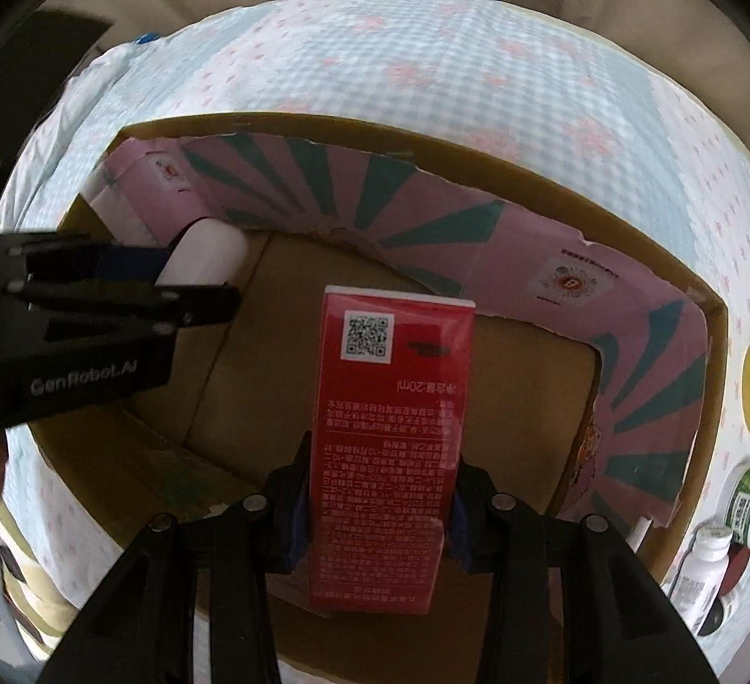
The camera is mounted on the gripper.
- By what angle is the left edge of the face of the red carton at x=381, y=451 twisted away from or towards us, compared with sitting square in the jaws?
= 1° towards
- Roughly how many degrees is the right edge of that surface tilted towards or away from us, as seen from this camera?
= 1° away
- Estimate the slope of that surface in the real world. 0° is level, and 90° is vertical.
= 11°
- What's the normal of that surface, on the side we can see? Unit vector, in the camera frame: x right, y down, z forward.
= x=0.01, y=-0.05, z=-1.00
